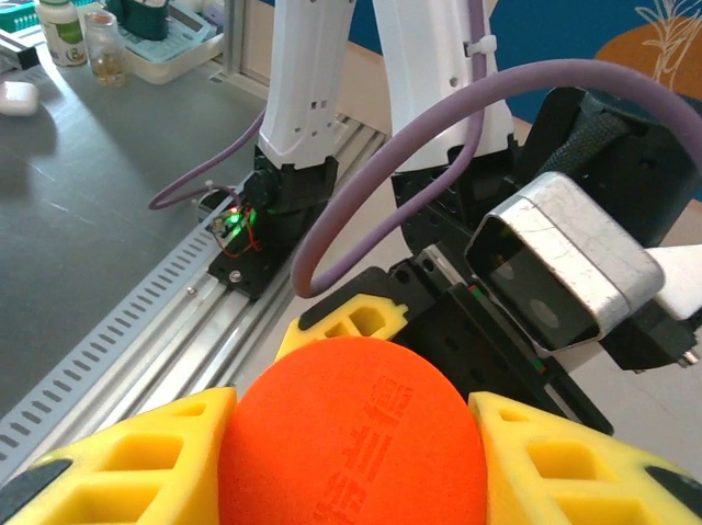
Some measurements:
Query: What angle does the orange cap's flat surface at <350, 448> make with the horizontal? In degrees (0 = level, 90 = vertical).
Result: 14 degrees
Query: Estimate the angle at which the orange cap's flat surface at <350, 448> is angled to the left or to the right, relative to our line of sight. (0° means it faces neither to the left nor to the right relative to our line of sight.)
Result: 2 degrees right
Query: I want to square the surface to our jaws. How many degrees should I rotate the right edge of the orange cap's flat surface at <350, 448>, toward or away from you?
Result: turn it 2 degrees toward me
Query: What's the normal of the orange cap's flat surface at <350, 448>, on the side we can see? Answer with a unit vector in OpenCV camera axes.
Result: [0.04, -0.50, -0.87]
